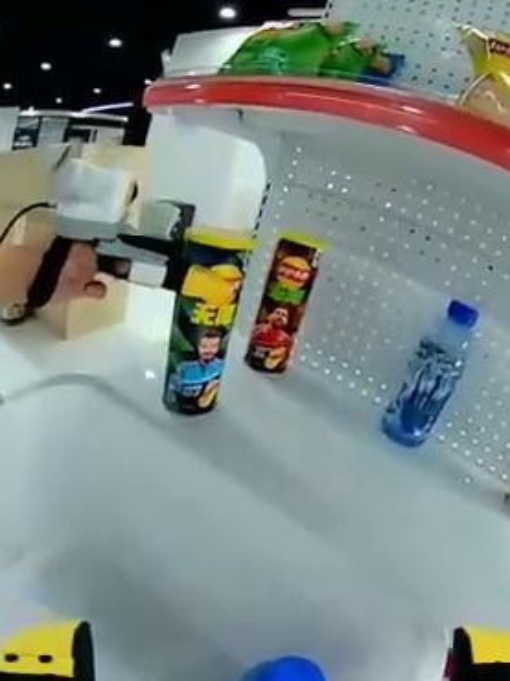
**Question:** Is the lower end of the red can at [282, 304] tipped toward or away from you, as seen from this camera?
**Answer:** Away.

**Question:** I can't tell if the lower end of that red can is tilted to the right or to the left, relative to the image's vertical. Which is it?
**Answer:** Left.

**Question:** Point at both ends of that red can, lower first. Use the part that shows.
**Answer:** [263, 372] and [301, 238]

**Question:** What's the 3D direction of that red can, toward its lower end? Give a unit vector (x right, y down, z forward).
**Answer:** x=-0.22, y=0.90, z=0.39

